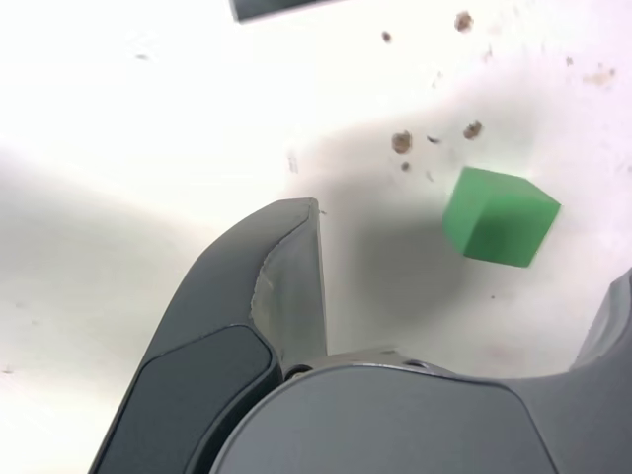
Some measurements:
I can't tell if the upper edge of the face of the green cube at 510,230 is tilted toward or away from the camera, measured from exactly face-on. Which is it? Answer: toward
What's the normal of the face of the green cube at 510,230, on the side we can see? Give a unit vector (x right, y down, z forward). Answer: (-0.03, 0.45, -0.89)
